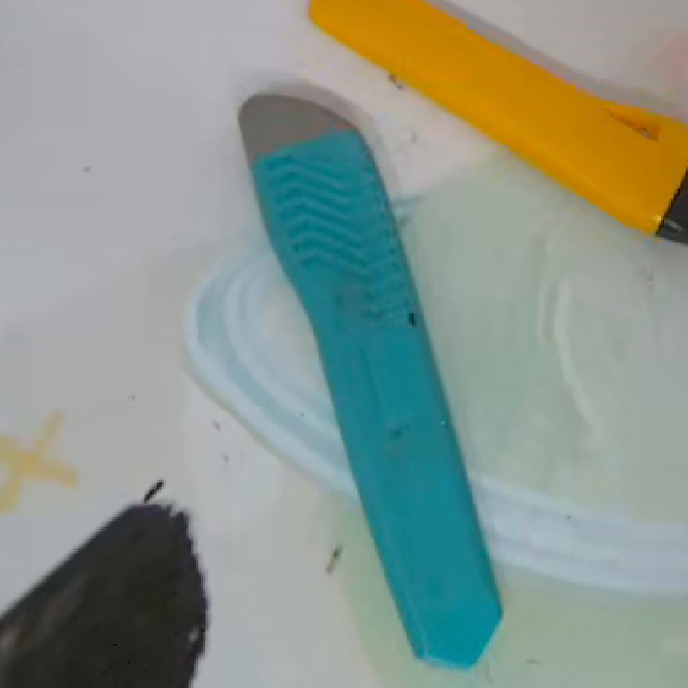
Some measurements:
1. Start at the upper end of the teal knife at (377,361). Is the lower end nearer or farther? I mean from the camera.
Nearer.
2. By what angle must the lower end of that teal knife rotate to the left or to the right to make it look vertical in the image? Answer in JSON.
{"turn": "left", "degrees": 16}
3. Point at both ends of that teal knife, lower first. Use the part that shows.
(466,669) and (295,82)
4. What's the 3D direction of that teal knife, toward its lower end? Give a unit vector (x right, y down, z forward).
[0.32, 0.92, -0.24]
